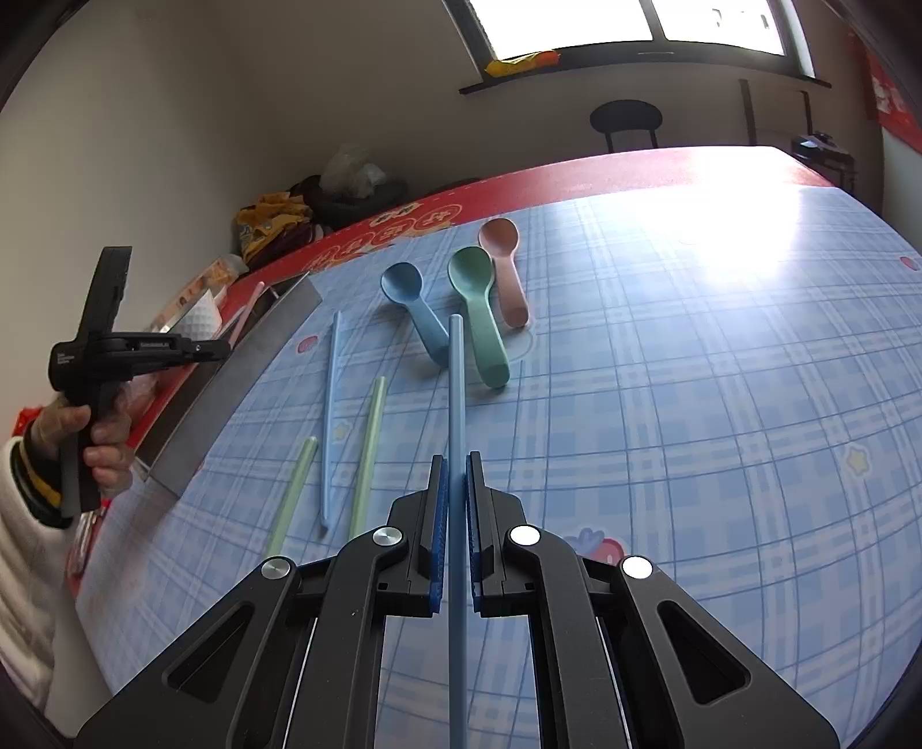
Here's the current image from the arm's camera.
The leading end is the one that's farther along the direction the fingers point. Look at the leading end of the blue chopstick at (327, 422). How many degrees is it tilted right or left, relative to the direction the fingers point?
14° left

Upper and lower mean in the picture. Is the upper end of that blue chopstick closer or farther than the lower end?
farther

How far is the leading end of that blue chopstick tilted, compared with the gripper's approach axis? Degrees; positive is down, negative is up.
-25

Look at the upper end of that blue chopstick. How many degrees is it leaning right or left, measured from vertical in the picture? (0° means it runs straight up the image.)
3° right

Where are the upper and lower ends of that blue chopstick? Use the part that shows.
(338, 310) and (325, 533)

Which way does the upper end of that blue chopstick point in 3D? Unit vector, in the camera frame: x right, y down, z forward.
x=-0.23, y=-0.61, z=0.76

